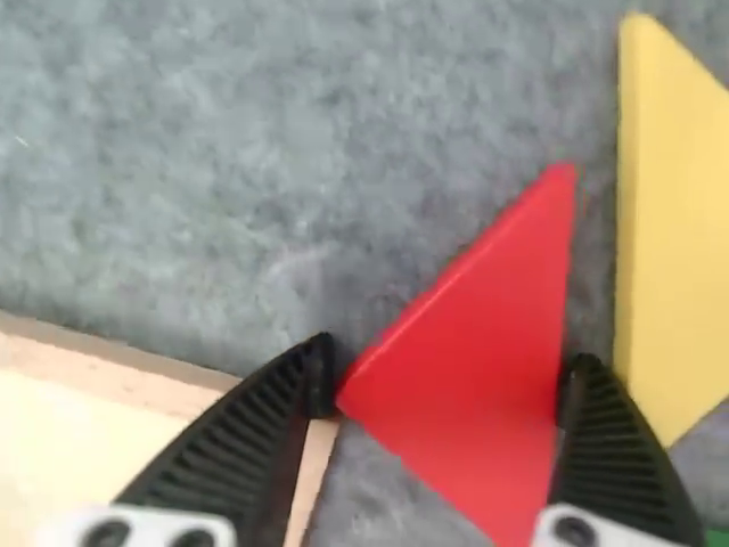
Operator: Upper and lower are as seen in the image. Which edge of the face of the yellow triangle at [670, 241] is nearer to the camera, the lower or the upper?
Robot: The upper edge
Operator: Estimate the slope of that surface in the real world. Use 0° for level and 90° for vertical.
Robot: 4°
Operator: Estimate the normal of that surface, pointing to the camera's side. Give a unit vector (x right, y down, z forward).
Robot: (0.02, 0.20, -0.98)
